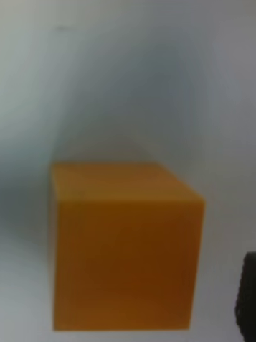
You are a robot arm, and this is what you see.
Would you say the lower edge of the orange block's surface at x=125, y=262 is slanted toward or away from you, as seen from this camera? away from me
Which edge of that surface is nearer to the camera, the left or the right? the left edge
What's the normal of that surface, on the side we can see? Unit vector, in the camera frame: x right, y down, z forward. [0.25, 0.19, -0.95]
